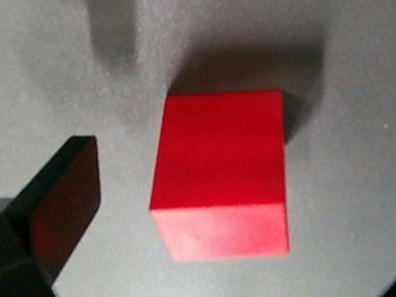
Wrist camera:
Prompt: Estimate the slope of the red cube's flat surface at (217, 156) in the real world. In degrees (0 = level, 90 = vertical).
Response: 89 deg

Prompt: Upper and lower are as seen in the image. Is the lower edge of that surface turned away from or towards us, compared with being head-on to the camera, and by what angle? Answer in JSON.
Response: {"direction": "towards", "degrees": 30}

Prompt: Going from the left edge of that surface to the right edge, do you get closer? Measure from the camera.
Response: Yes

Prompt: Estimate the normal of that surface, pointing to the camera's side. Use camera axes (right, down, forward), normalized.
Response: x=-0.16, y=-0.51, z=-0.85

